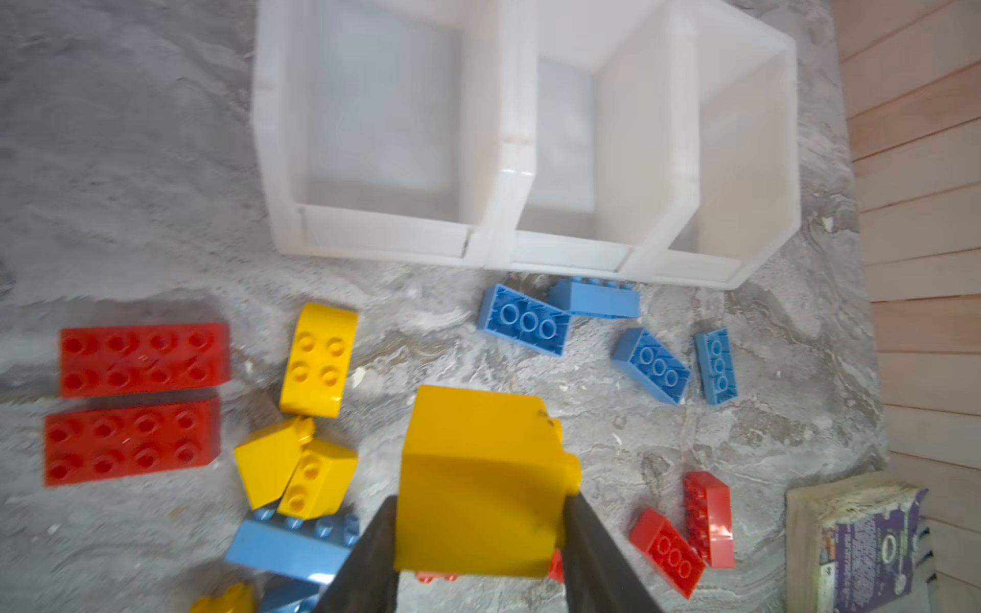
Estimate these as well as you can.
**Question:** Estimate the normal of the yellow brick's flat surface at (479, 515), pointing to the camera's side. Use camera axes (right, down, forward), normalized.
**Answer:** (0.06, 0.15, -0.99)

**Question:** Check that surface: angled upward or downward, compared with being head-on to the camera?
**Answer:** Downward

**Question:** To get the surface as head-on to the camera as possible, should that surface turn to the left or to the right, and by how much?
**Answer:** Turn it 2 degrees to the left

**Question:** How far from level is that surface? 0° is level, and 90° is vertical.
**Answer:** 21 degrees

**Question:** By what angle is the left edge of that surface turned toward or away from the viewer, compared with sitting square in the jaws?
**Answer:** 1 degree toward the viewer

